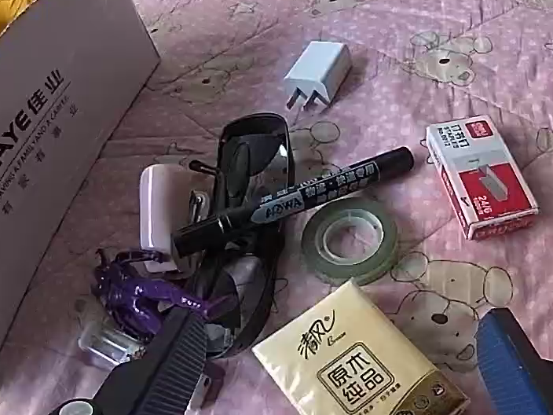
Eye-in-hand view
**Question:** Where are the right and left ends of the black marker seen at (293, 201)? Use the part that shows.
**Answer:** (413, 155) and (173, 246)

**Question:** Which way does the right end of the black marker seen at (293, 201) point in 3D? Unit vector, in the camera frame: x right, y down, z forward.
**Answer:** [0.92, -0.35, 0.19]

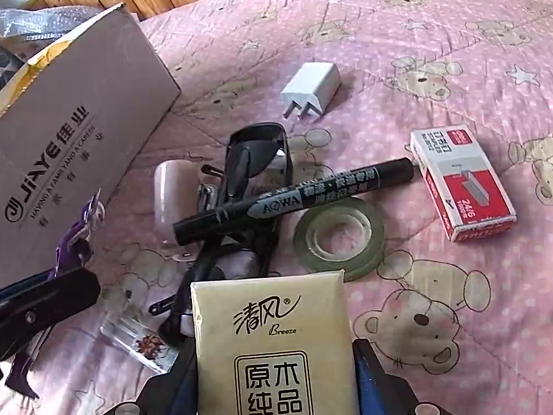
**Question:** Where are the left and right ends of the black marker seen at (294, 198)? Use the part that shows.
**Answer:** (174, 236) and (414, 166)

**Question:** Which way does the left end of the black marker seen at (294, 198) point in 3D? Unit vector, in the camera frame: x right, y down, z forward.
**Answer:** [-0.95, 0.29, -0.11]

